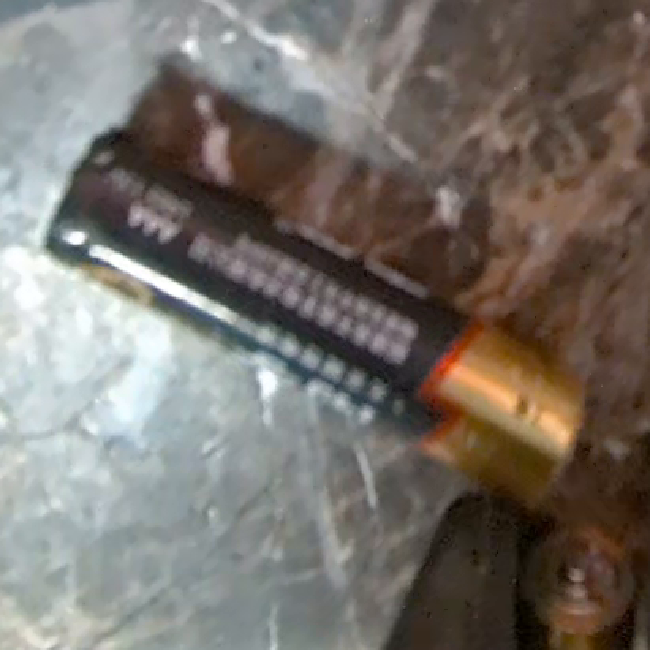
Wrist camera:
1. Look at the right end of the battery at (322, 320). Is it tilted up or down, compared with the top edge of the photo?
down
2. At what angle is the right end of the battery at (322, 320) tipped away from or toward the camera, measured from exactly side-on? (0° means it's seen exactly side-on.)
4° away
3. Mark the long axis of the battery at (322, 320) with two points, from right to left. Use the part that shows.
(570, 453) and (68, 183)
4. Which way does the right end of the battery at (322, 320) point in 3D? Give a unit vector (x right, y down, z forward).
x=0.89, y=0.46, z=0.07
